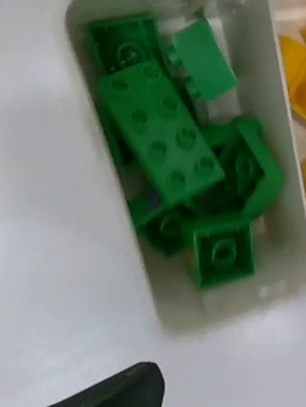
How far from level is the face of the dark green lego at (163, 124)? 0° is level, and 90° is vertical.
20 degrees
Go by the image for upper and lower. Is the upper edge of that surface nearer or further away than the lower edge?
Further away
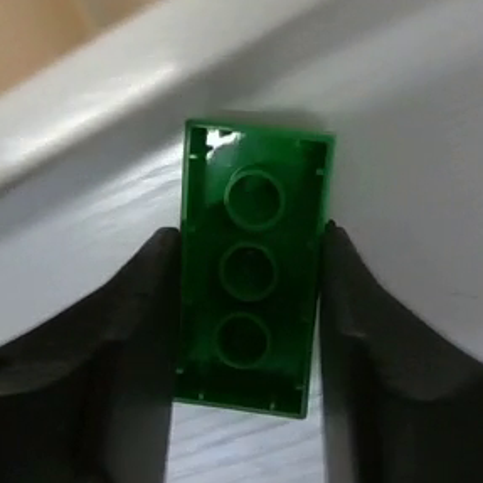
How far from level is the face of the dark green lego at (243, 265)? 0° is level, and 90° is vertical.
6 degrees
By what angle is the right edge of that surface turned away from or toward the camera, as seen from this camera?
Toward by 4 degrees
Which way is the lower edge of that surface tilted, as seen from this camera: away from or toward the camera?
Away
